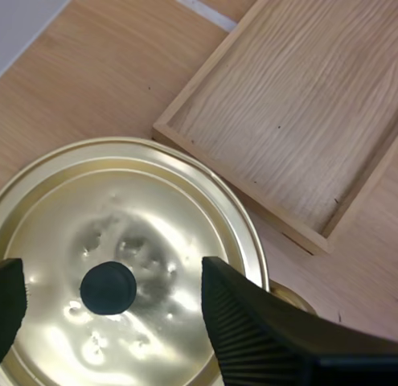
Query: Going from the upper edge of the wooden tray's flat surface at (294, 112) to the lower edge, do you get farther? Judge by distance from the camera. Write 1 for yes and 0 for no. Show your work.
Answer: Normal (right, down, forward): x=0.13, y=-0.19, z=-0.97
Result: 0
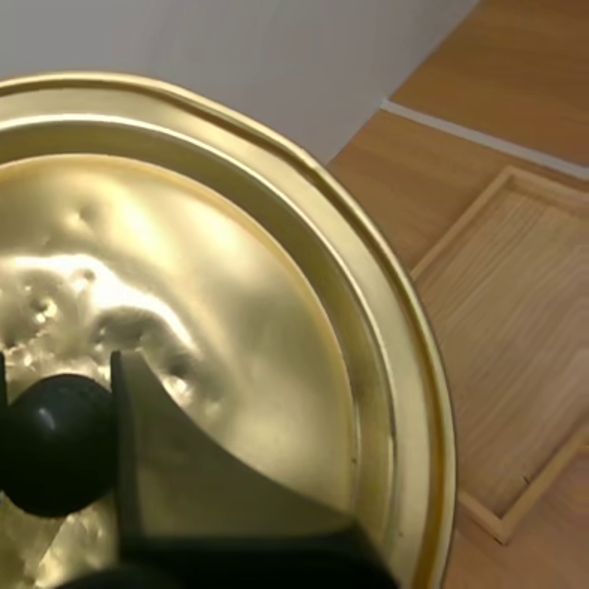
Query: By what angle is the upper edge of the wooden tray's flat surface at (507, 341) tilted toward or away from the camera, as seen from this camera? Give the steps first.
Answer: Normal (right, down, forward): x=-0.19, y=-0.45, z=-0.87
Result: 23° away from the camera
